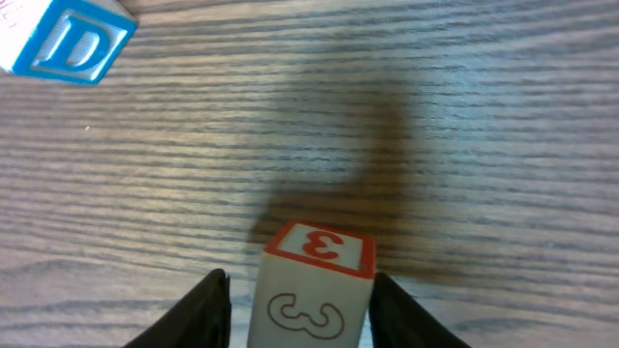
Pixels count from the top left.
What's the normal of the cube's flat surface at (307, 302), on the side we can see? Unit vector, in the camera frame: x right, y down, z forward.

[-0.09, 0.06, -0.99]

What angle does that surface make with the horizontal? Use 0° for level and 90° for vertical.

8°

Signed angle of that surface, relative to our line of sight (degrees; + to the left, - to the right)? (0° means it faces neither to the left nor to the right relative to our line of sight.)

6

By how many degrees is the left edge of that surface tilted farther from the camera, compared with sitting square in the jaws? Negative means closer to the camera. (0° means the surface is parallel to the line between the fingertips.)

6

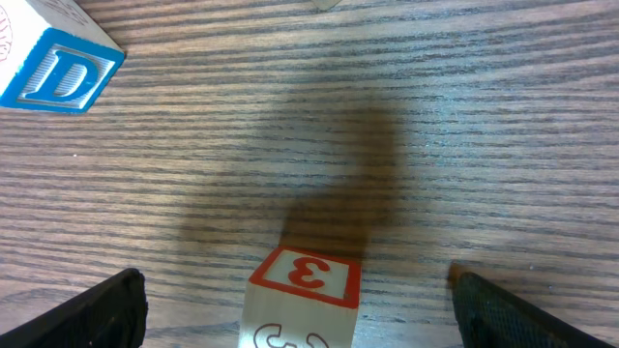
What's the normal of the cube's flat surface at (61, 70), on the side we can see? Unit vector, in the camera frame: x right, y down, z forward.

[0.71, 0.70, -0.03]

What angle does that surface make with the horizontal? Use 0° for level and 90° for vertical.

89°

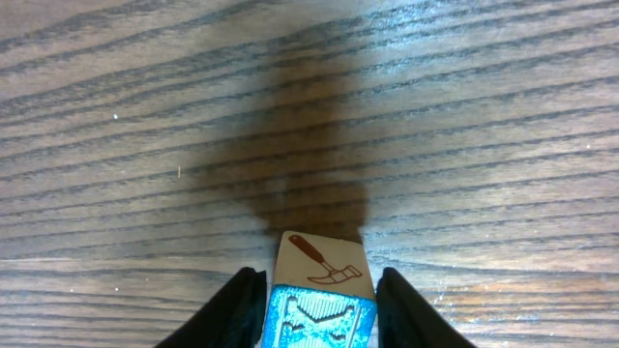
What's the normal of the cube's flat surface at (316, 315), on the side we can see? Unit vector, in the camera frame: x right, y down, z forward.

[0.03, 0.08, -1.00]

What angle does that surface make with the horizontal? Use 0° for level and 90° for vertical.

14°

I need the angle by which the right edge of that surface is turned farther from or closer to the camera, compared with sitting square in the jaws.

Farther by 2°

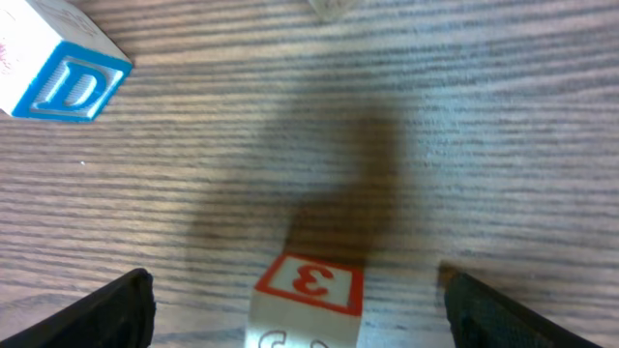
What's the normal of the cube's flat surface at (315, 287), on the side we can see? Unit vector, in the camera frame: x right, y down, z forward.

[0.19, -0.97, -0.15]

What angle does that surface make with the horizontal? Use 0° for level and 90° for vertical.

89°

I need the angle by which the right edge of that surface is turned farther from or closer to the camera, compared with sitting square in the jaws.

Farther by 11°

